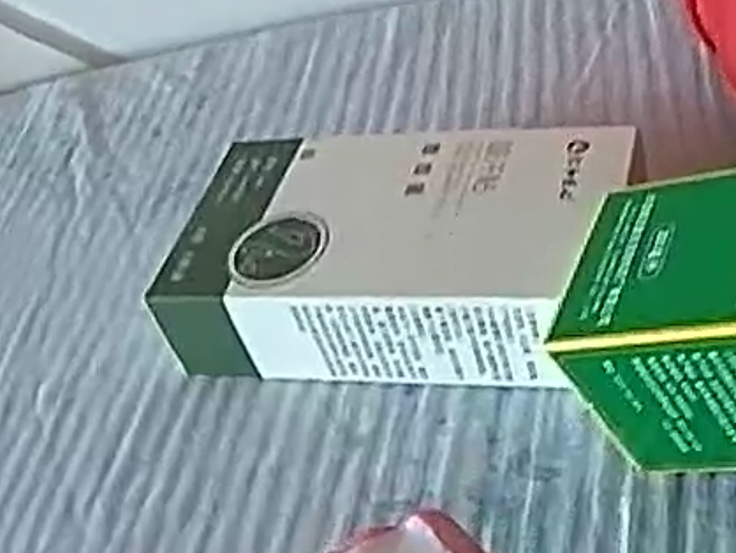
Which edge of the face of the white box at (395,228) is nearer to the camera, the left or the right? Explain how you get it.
Normal (right, down, forward): x=-0.27, y=-0.71, z=-0.65
Result: Right
